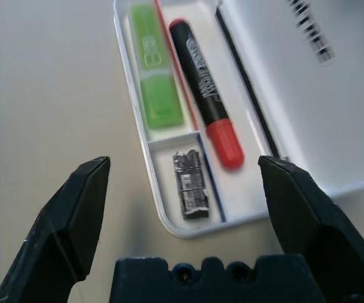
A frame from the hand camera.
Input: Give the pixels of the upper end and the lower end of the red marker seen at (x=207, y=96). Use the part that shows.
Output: (x=177, y=19) and (x=235, y=168)
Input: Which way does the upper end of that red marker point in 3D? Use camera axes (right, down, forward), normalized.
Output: x=-0.30, y=-0.91, z=0.28
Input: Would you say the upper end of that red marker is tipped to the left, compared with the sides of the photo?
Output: yes
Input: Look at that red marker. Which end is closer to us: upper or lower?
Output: the lower end
